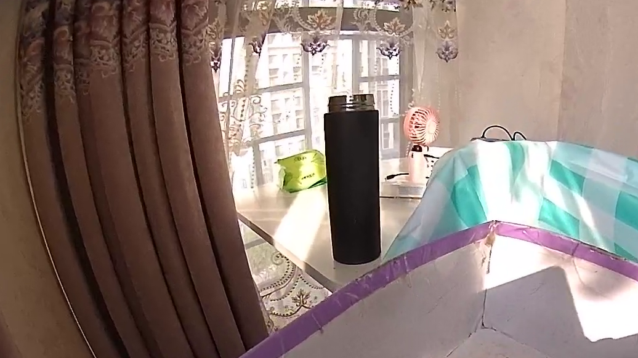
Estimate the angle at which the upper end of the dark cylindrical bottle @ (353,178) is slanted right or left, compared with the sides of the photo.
2° left.

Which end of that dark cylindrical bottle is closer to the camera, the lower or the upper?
The upper end.

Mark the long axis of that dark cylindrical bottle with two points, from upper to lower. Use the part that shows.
(352,94) and (357,264)

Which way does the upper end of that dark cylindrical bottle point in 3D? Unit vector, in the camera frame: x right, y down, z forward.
x=-0.09, y=-0.99, z=-0.15

